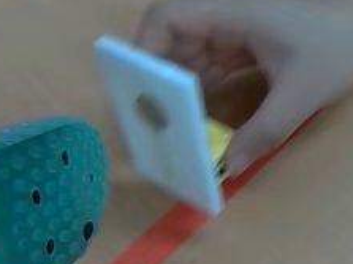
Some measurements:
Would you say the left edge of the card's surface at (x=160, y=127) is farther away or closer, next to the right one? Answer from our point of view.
Farther away
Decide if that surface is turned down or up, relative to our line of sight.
Down
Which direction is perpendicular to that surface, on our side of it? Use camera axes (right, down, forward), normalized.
[-0.64, 0.60, -0.48]
